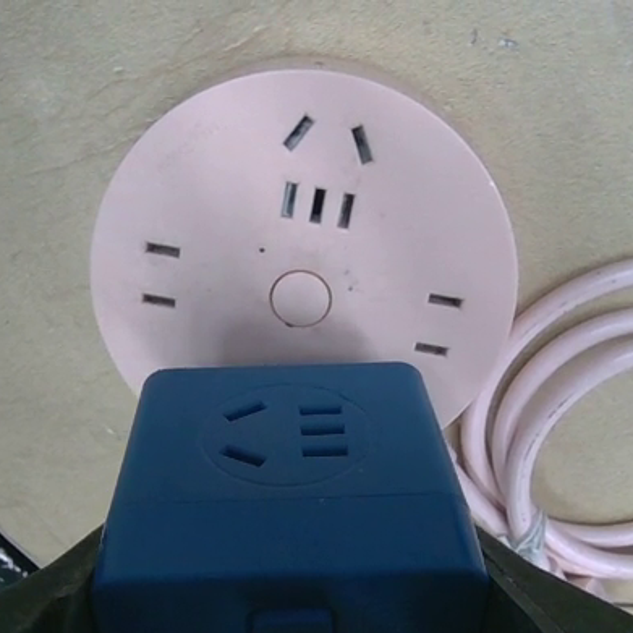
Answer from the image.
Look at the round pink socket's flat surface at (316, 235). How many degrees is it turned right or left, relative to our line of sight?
Left by 1°.

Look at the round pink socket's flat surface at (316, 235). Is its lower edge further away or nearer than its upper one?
Further away.

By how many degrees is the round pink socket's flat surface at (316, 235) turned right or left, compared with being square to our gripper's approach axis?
Left by 3°.

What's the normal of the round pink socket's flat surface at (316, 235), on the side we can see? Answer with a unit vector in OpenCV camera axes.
x=-0.02, y=0.39, z=-0.92

